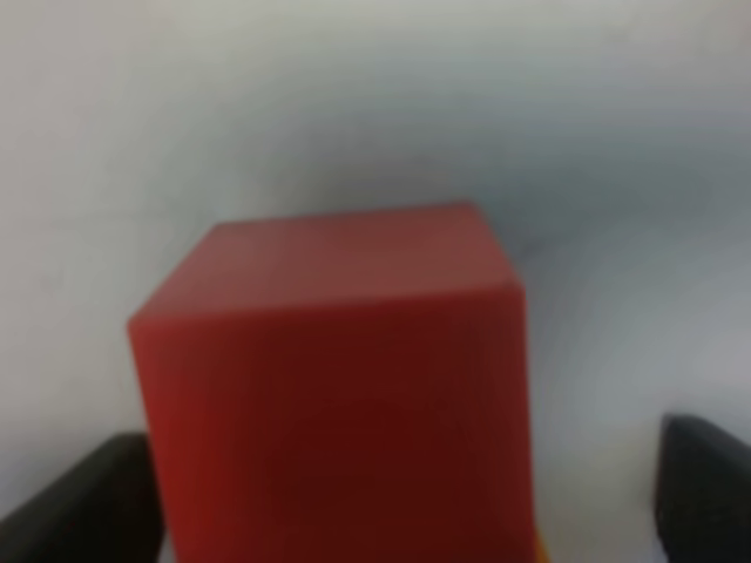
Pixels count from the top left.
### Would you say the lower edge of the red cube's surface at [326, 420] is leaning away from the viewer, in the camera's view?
yes

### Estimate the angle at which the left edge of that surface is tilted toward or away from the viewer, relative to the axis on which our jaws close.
toward the viewer by 2 deg

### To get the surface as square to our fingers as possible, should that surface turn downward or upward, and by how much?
turn it downward by 3 deg

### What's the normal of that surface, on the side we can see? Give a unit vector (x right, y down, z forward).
x=0.05, y=0.32, z=-0.95

